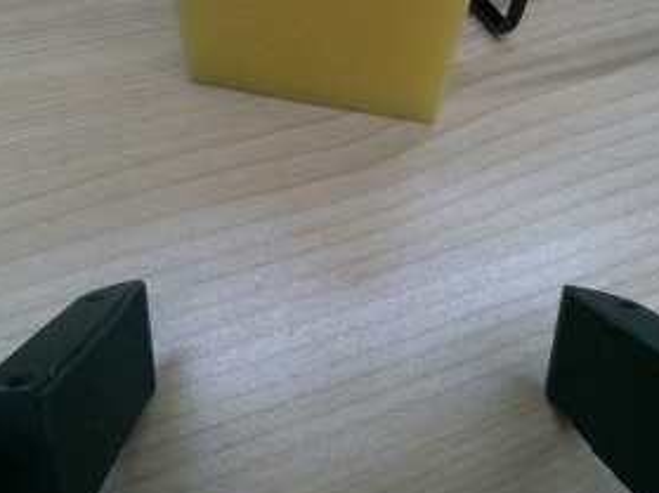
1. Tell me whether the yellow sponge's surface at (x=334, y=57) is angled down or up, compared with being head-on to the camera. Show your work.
Normal (right, down, forward): [-0.20, 0.81, -0.54]
Result: Down
